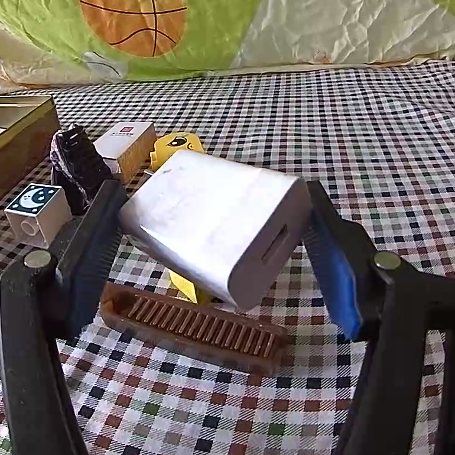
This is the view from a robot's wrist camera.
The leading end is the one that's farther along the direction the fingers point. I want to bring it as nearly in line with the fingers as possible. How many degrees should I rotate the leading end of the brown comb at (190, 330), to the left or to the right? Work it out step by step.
Ends: left (100, 298); right (283, 352)
Axis, right to left (right, down, forward): [-0.93, -0.17, 0.31]
Fingers: [-0.05, -0.59, 0.81]
Result: Turn it right by 67 deg.
